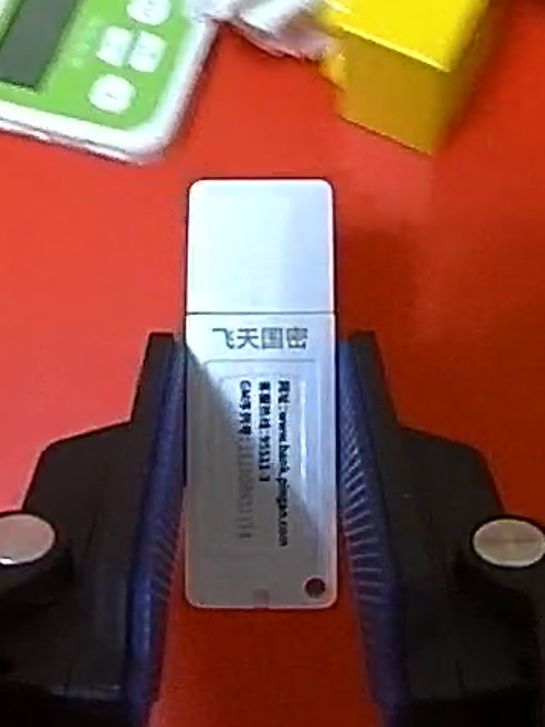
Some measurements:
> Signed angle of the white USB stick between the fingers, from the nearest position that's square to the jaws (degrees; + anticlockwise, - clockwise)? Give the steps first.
Ends: upper (251,179); lower (262,611)
Axis, lower to upper (right, down, forward): (-0.03, -1.00, 0.07)
Fingers: (-0.02, -0.48, 0.88)
Result: 2
